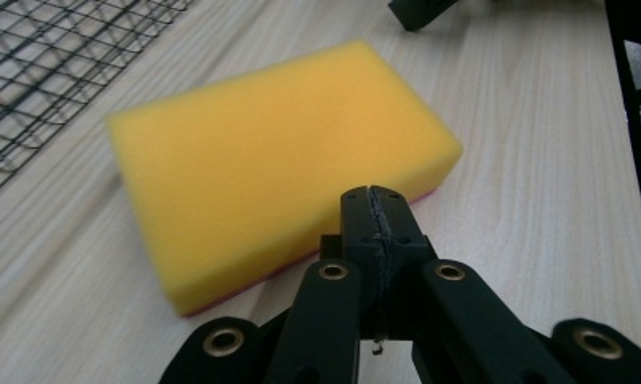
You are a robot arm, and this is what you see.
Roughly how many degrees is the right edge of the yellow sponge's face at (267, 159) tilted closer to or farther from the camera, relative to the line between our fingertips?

farther from the camera by 7 degrees

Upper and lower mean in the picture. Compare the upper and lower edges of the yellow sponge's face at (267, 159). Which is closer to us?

the lower edge

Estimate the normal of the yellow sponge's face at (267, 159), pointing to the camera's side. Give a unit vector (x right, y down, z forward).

(0.08, -0.49, -0.87)

